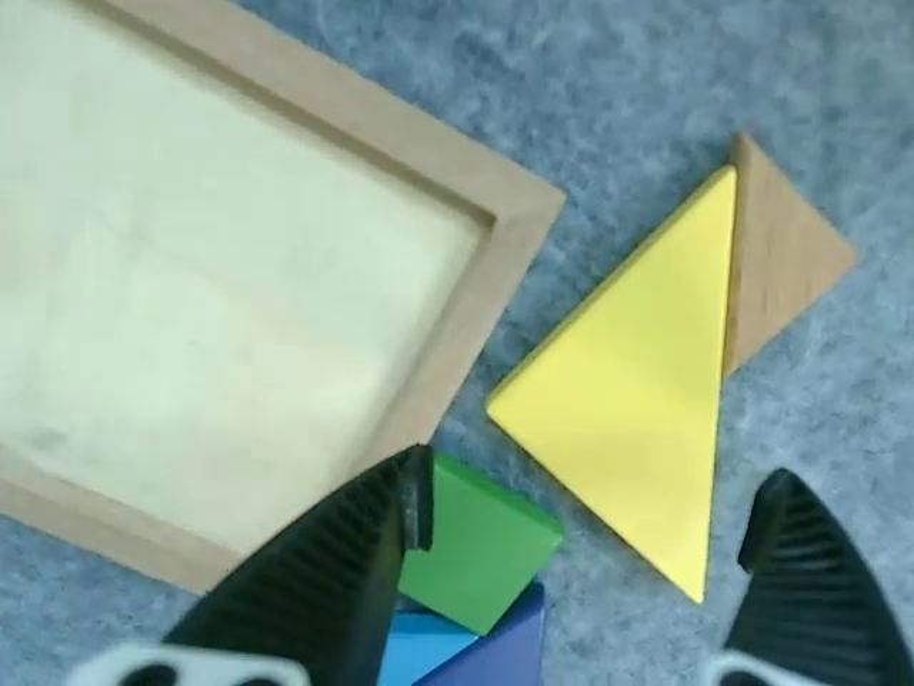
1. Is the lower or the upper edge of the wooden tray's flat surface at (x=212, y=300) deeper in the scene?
Lower.
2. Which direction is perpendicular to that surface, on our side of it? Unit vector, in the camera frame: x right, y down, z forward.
(-0.03, 0.33, -0.95)
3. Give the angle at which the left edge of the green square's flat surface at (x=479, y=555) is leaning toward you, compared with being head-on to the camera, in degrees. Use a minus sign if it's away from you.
-2
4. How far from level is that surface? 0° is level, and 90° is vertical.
2°.
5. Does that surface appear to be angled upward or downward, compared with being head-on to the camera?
Down.
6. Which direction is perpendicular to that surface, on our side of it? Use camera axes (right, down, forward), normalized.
(-0.05, 0.32, -0.95)
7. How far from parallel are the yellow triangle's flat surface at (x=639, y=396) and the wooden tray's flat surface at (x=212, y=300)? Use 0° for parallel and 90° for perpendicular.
1°.
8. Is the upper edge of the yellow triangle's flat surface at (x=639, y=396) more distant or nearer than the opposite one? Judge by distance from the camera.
Nearer.
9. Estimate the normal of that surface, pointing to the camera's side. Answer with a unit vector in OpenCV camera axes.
(-0.04, 0.32, -0.95)
